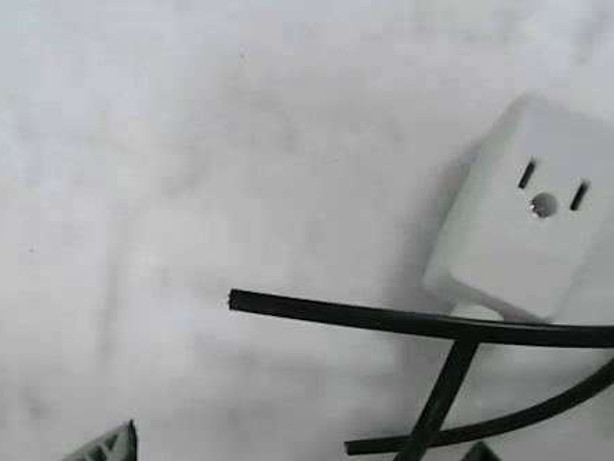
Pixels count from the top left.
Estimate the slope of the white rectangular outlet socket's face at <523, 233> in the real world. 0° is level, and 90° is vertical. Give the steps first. Normal (right, down, forward): x=0.07, y=-0.15, z=-0.99
Up: x=0.12, y=-0.17, z=-0.98
Result: 3°.
